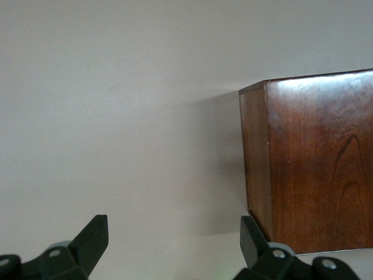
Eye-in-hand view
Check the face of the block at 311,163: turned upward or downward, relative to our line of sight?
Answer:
Downward.
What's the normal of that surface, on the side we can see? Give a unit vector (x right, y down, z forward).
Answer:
(-0.02, 0.12, -0.99)
